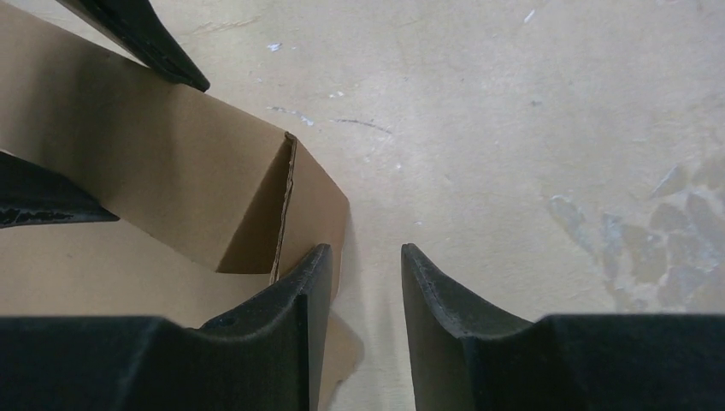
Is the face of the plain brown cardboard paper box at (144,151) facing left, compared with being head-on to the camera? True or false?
true
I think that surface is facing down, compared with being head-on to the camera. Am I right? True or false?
false
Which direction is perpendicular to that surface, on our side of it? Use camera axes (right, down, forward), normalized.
x=-0.15, y=-0.13, z=-0.98
